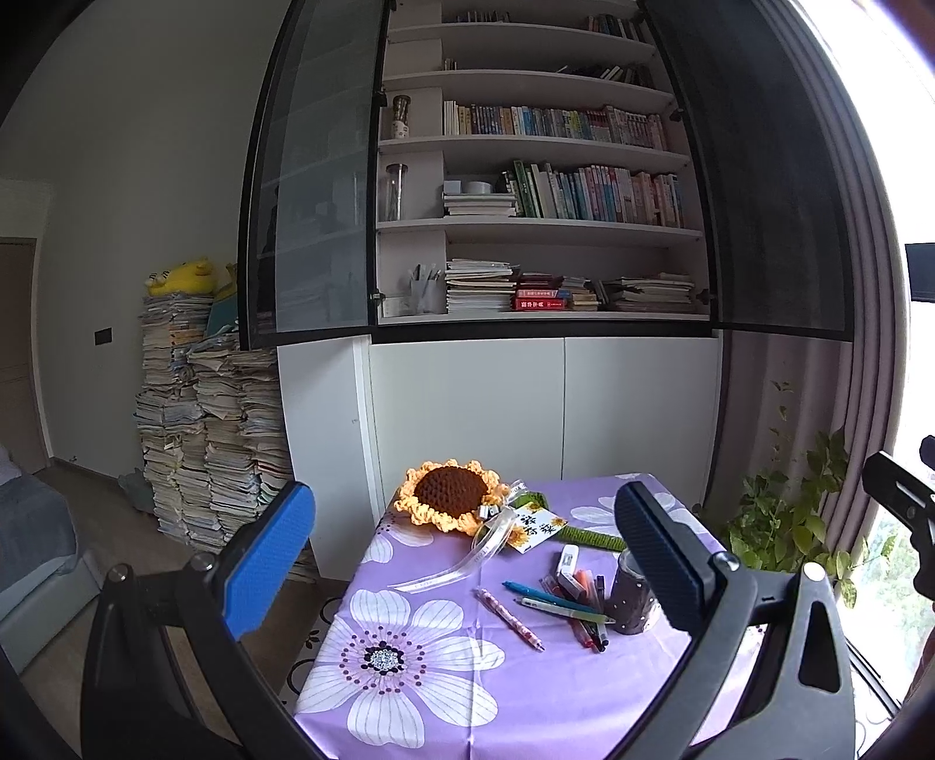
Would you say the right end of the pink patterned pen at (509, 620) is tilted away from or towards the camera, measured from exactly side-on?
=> towards the camera
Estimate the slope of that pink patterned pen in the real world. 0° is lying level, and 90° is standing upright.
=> 1°
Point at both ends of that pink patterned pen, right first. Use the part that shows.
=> (544, 650) and (476, 587)
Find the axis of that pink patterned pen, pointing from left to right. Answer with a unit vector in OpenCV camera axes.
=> [0.52, 0.13, -0.84]
